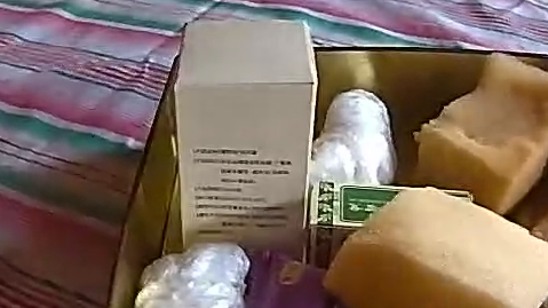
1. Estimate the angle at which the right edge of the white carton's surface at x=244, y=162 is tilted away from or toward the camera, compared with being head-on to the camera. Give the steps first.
Normal (right, down, forward): [-0.01, 0.55, -0.84]
Result: 3 degrees toward the camera.
